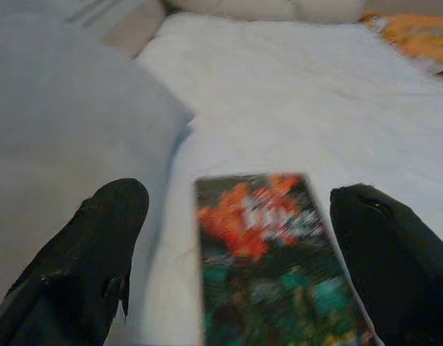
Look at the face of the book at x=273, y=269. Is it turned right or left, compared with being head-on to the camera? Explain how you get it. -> Normal (right, down, forward): [0.11, -0.73, -0.67]
Result: right
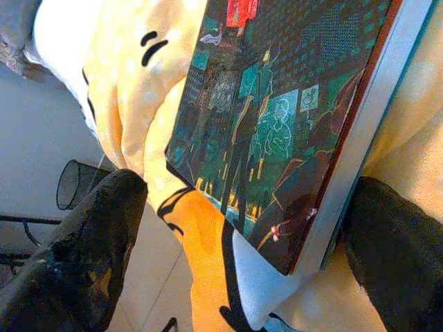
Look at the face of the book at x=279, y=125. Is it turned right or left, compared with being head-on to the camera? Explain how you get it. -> Normal (right, down, forward): [-0.86, -0.13, -0.49]
Result: left
